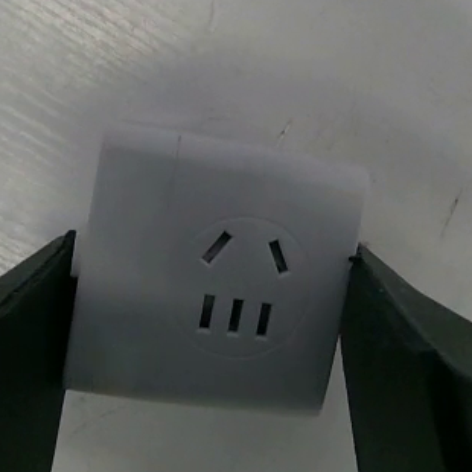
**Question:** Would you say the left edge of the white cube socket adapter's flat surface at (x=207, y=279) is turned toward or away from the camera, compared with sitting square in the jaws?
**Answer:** toward the camera

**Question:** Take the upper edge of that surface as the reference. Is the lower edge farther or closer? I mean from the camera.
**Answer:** farther

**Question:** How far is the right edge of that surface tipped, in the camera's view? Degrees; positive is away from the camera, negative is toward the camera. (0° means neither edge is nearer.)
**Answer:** 5

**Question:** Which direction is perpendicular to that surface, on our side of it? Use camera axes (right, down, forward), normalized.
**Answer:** x=0.13, y=0.13, z=-0.98

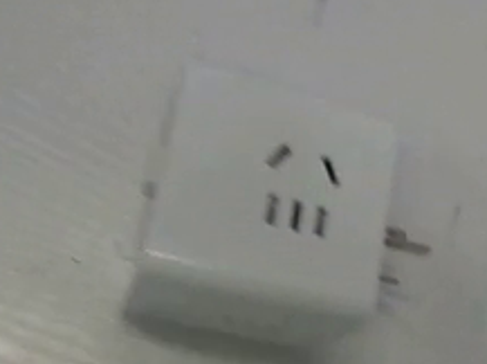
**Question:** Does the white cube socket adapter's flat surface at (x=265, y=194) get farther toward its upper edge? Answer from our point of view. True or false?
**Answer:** true

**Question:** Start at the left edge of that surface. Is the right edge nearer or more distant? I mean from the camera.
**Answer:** more distant

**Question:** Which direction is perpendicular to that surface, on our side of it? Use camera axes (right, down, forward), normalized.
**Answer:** x=0.17, y=-0.30, z=-0.94

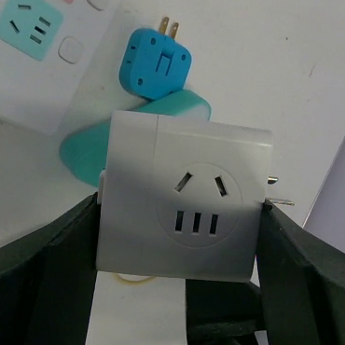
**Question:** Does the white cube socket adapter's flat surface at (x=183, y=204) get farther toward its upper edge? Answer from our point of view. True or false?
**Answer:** false

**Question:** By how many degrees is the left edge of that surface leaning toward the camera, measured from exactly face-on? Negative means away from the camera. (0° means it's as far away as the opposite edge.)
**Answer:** 5

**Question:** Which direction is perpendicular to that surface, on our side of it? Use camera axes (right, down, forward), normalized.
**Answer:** x=0.06, y=0.18, z=-0.98

